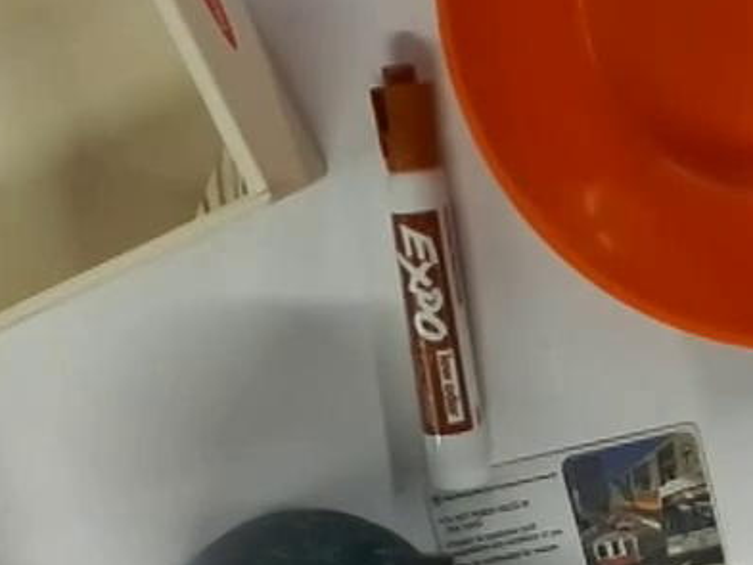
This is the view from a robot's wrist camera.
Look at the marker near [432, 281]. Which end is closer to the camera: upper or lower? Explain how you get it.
Ends: upper [399, 64]; lower [463, 490]
Axis, lower to upper (right, down, forward): (-0.15, -0.98, -0.15)
Result: The upper end
